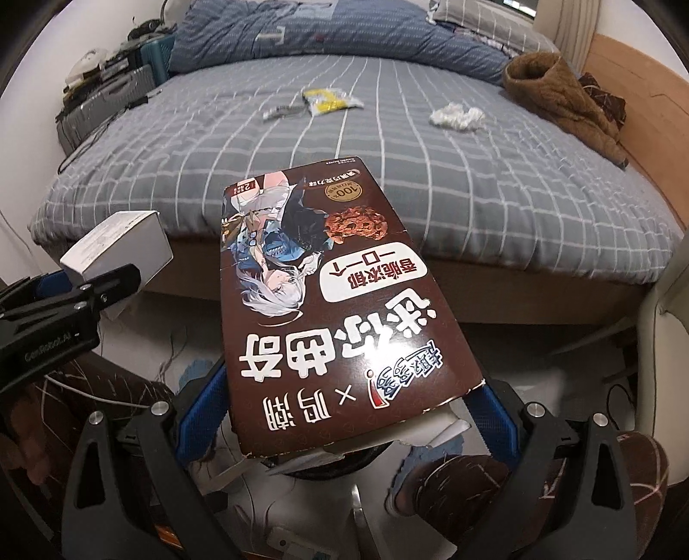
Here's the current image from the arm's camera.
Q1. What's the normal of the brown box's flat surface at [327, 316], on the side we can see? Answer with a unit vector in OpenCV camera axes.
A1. [-0.07, -0.54, -0.84]

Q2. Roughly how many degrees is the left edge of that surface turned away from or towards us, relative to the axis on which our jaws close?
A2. away by 3 degrees

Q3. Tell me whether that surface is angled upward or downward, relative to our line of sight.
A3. up

